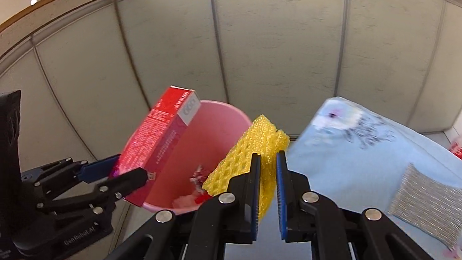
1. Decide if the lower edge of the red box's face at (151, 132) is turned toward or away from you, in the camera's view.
toward me
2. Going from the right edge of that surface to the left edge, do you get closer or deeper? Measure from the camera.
deeper
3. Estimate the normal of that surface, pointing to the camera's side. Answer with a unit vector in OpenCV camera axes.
[-0.28, -0.55, -0.79]
